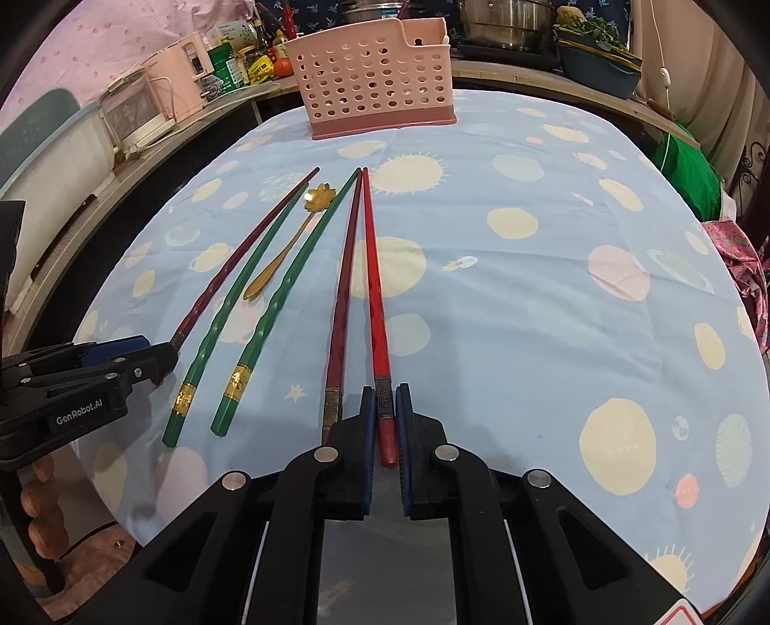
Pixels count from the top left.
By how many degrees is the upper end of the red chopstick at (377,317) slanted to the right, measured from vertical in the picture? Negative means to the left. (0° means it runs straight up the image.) -5
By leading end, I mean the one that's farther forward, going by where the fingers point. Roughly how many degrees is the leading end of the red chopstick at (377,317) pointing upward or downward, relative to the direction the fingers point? up by 40°
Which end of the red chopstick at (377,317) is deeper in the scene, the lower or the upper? upper
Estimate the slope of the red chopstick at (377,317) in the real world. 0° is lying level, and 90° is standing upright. 1°
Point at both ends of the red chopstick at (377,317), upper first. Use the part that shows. (365,167) and (390,467)
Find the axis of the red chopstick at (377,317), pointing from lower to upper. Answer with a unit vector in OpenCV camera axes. [-0.08, -0.79, 0.61]
